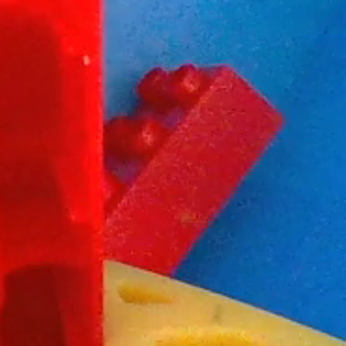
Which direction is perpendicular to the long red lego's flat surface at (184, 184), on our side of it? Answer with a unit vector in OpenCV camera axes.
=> (0.43, 0.07, -0.90)
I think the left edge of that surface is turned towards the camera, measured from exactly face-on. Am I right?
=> yes
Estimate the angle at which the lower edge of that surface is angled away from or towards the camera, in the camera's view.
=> 5 degrees away
